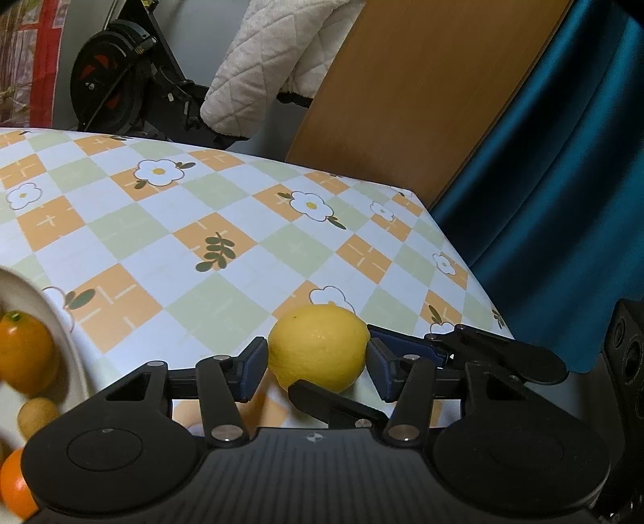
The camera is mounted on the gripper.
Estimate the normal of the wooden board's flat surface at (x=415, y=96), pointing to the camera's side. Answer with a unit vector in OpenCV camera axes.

[-0.17, 0.62, -0.77]

